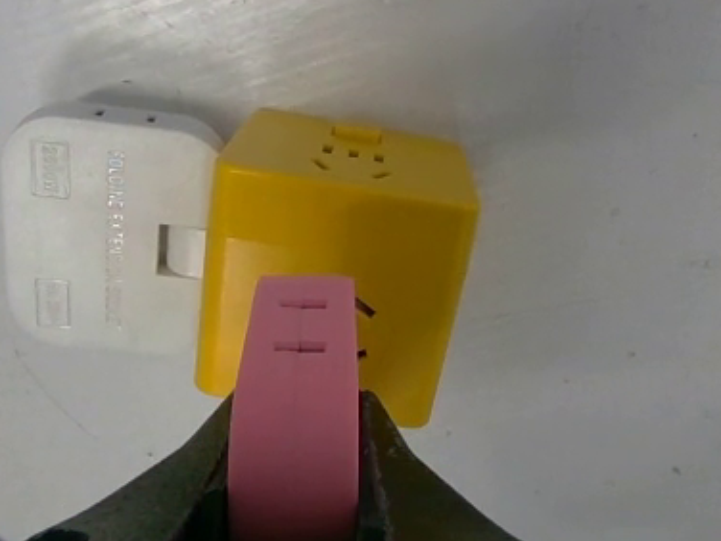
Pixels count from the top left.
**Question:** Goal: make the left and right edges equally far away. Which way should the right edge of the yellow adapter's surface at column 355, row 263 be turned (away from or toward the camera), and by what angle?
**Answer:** Turn it 2° toward the camera.

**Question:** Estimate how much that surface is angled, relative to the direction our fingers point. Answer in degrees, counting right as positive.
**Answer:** 2

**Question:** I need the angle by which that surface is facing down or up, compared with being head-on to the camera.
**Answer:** 12° down.

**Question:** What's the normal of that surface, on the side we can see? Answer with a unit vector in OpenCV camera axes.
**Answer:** x=0.04, y=0.22, z=-0.97

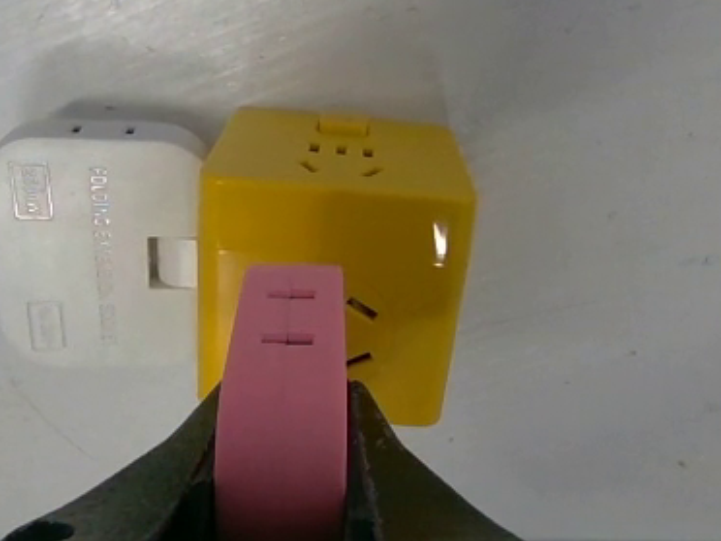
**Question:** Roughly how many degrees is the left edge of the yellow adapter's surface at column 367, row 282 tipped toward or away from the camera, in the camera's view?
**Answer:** 3° toward.

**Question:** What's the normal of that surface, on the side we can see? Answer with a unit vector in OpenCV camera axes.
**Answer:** x=0.04, y=0.39, z=-0.92

